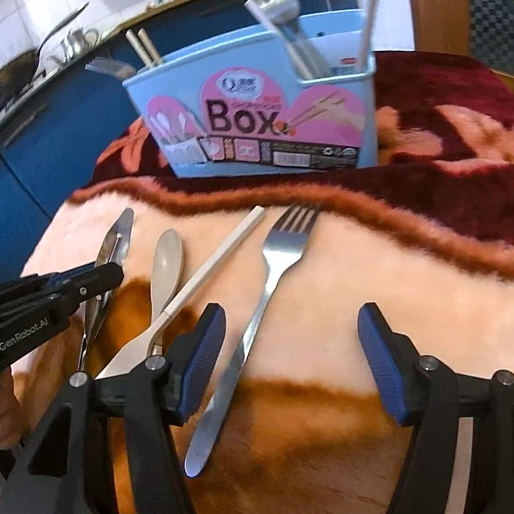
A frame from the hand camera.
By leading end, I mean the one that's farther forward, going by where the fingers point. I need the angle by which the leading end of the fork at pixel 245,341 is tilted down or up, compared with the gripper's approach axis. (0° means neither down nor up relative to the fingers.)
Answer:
42 degrees up.
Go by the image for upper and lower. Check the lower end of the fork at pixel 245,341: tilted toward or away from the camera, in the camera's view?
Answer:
Toward the camera.
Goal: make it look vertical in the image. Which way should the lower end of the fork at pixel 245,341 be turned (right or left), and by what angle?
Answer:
Turn it 23 degrees right.
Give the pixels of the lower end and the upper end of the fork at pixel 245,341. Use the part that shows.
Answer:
188,476 and 303,202
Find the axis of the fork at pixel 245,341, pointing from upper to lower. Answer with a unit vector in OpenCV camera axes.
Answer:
x=-0.38, y=0.82, z=-0.43
